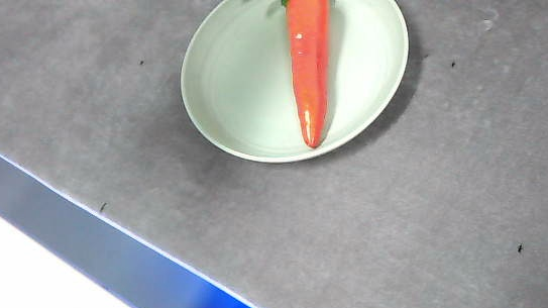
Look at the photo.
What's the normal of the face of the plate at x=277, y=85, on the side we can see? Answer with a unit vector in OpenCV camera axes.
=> [-0.29, -0.48, -0.83]
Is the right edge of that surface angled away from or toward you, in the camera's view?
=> toward me
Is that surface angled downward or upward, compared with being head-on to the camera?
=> upward
